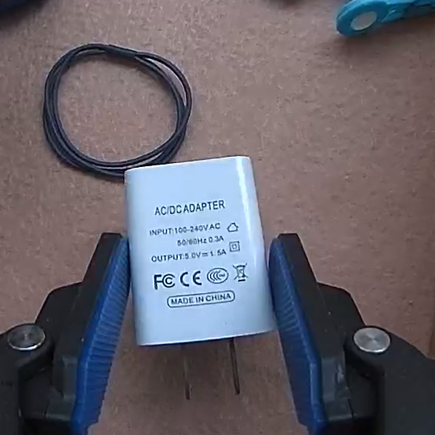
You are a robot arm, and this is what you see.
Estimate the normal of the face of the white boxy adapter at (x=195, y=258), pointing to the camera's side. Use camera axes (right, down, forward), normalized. x=-0.03, y=-0.17, z=-0.99
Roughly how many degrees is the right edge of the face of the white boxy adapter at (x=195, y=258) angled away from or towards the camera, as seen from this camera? 5 degrees towards the camera.
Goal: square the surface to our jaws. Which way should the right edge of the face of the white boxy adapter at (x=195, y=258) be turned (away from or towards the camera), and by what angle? Turn it 4 degrees away from the camera.
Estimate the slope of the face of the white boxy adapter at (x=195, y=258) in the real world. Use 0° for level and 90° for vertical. 4 degrees.
